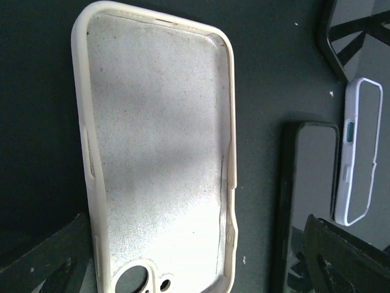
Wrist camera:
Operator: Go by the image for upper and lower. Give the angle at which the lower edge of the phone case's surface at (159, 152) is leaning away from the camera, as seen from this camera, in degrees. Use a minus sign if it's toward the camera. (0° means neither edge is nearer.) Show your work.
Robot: Normal (right, down, forward): (0.60, 0.10, -0.79)
Result: 8
